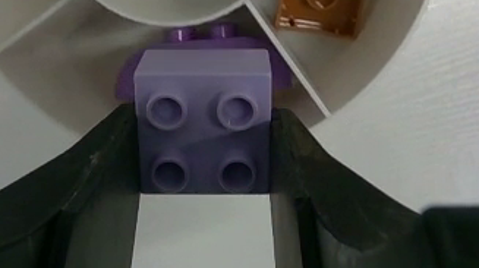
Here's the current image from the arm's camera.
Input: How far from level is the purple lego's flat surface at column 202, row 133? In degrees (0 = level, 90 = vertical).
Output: 4 degrees
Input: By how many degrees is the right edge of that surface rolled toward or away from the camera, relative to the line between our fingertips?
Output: 2 degrees toward the camera
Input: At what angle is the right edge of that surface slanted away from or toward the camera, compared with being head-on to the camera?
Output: 5 degrees toward the camera
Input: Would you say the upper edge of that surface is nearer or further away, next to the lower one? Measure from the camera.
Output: nearer
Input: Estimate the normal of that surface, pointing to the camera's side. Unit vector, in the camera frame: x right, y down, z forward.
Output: (-0.01, 0.32, -0.95)
